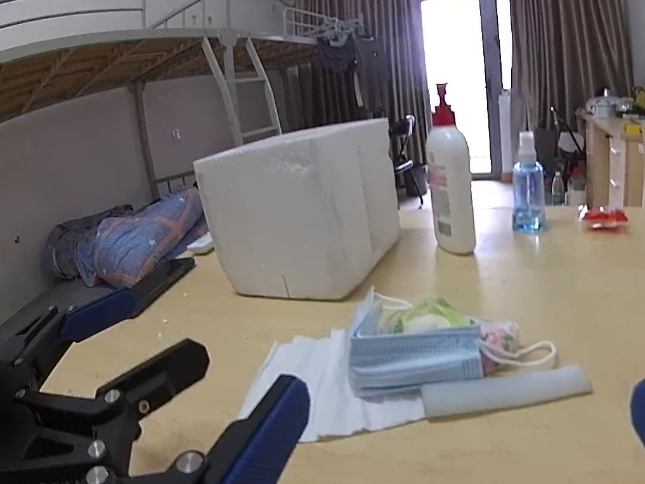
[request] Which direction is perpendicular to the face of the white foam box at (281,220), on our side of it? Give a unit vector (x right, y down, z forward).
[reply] (-0.48, 0.38, -0.79)
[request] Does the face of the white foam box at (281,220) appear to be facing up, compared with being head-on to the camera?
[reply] no
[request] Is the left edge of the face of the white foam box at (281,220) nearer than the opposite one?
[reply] no
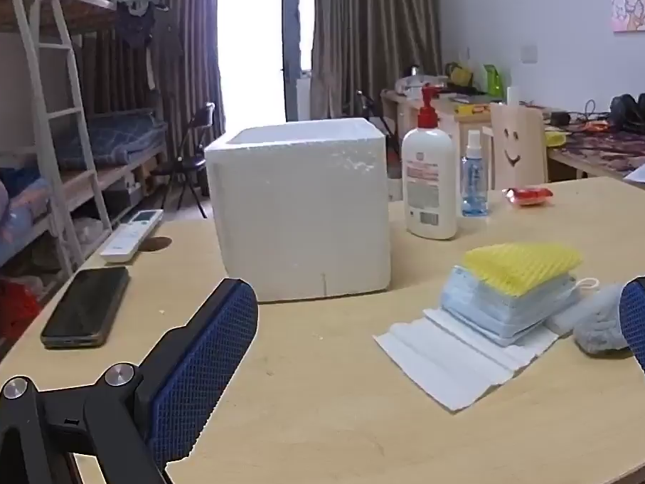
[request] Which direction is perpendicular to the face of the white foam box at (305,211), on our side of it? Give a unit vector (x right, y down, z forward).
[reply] (0.04, 0.38, -0.92)
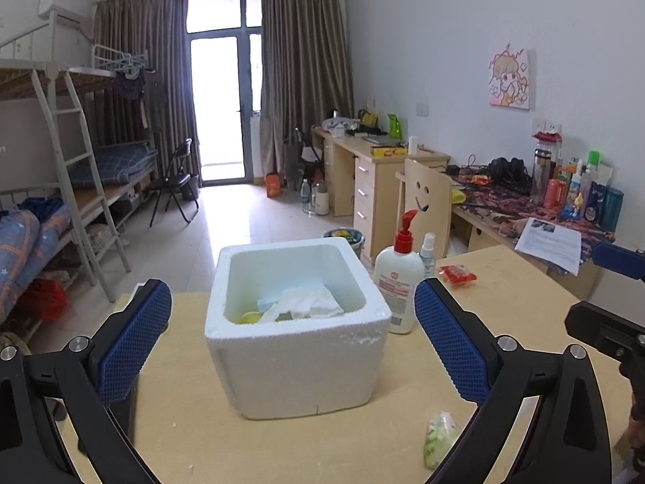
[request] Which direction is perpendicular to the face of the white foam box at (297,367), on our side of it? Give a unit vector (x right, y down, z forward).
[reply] (0.22, 0.45, -0.86)
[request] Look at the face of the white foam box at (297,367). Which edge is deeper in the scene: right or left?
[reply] the right edge
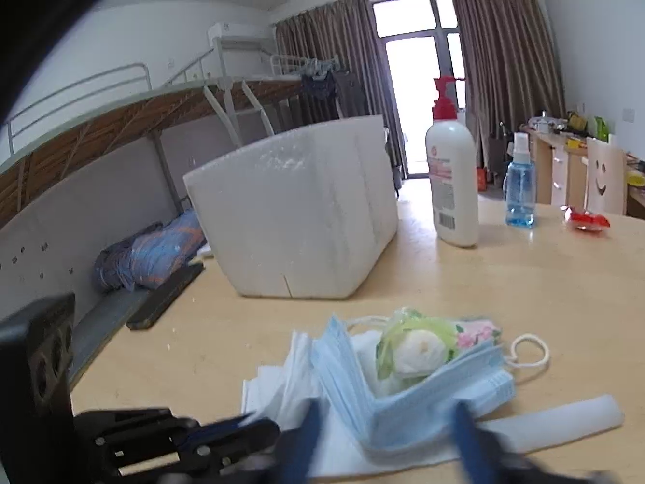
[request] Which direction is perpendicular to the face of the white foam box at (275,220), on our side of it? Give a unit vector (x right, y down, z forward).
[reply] (-0.44, 0.45, -0.78)
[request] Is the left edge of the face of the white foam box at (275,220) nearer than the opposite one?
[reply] no
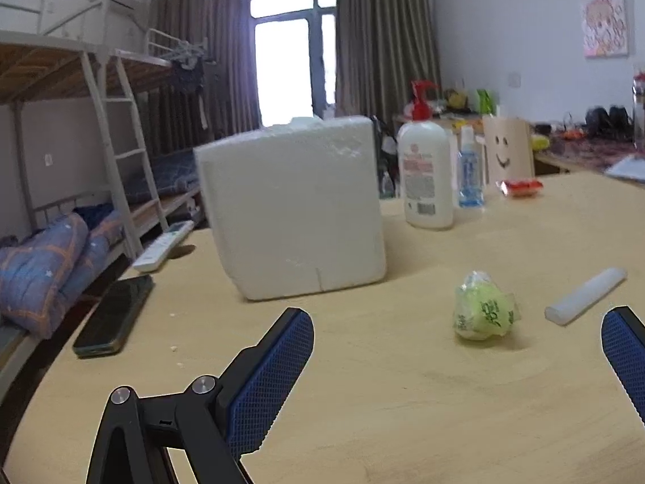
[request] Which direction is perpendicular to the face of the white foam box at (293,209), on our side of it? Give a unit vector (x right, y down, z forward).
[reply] (-0.02, 0.37, -0.93)
